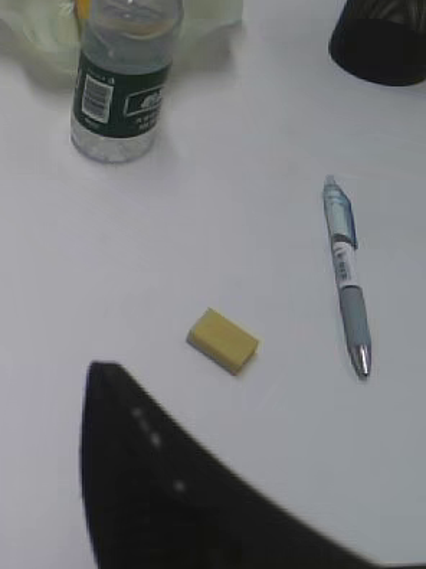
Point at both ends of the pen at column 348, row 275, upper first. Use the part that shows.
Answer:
column 332, row 175 and column 364, row 379
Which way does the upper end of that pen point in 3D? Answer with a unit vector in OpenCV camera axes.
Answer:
[0.01, -0.80, 0.61]
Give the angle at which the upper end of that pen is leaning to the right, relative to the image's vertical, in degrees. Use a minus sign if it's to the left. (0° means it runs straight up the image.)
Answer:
-9
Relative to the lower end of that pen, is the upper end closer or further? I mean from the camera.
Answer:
Further
